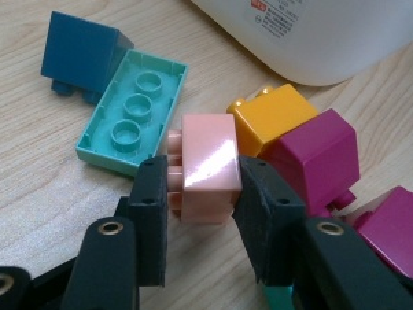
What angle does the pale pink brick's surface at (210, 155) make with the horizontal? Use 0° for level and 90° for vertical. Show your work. Normal (right, down, forward): (0.15, -0.47, -0.87)
Up: (0.21, -0.52, -0.83)
Result: 5°
